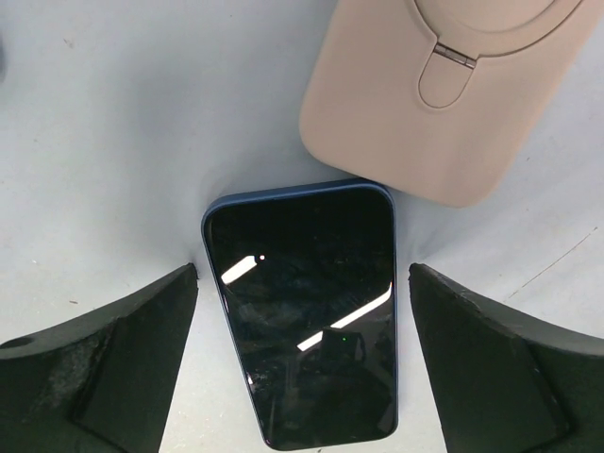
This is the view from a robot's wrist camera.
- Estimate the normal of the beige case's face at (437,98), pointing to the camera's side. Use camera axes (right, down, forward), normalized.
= (0.04, 0.44, -0.90)
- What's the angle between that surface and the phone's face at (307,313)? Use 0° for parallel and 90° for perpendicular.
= 2 degrees
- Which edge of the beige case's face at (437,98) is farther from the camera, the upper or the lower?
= the lower edge
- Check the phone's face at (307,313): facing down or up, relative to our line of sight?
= down
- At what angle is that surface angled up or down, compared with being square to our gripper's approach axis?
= up by 22 degrees
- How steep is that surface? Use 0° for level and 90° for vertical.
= 3 degrees
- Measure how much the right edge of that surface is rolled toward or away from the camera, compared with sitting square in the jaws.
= away from the camera by 3 degrees
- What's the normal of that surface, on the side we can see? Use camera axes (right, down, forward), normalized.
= (0.04, 0.47, -0.88)
